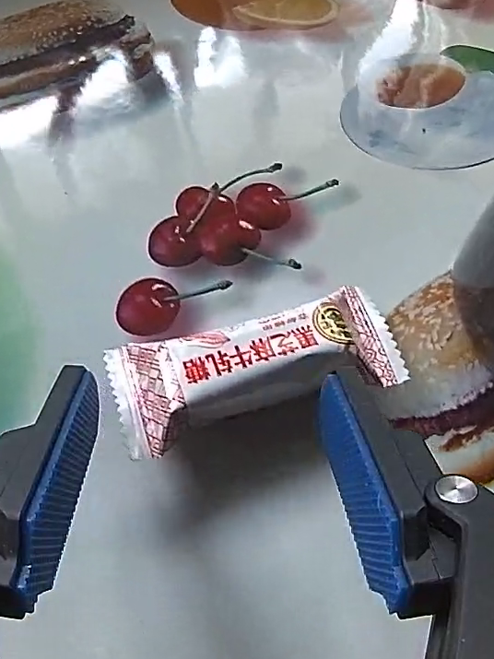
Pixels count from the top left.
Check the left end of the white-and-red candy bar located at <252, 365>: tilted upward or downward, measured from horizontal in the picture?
Down
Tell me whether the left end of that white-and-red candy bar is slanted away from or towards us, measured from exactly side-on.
Towards
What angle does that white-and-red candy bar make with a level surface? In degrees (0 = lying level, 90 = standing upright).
1°
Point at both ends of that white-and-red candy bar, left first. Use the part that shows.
<112, 410> and <391, 314>
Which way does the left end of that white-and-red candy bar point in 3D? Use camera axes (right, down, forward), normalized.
[-0.92, 0.30, -0.27]
